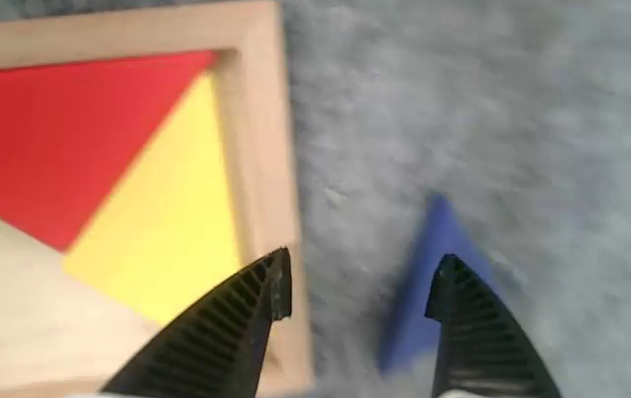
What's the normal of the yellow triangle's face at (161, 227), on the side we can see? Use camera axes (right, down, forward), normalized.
(0.09, 0.40, -0.91)
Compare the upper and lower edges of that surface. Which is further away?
Lower
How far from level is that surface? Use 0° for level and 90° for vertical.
1°
